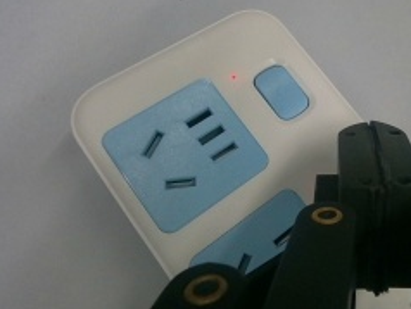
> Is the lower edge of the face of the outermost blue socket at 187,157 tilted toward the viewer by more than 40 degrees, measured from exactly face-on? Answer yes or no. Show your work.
Normal (right, down, forward): x=-0.13, y=-0.27, z=-0.95
Result: No
